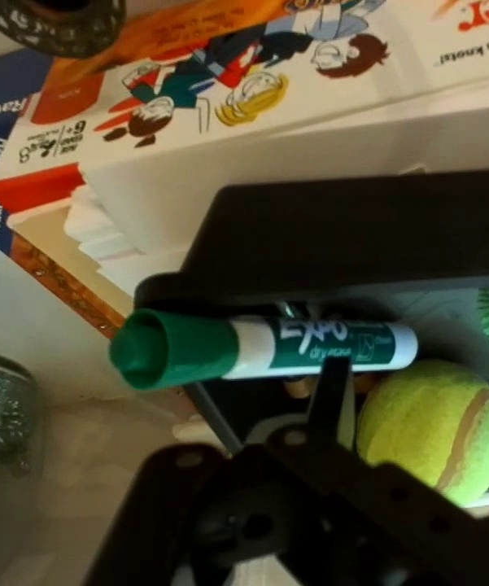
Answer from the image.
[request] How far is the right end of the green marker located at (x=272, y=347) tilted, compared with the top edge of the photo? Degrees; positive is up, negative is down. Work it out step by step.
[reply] Ends: right (x=416, y=342); left (x=110, y=352)
Result: 2
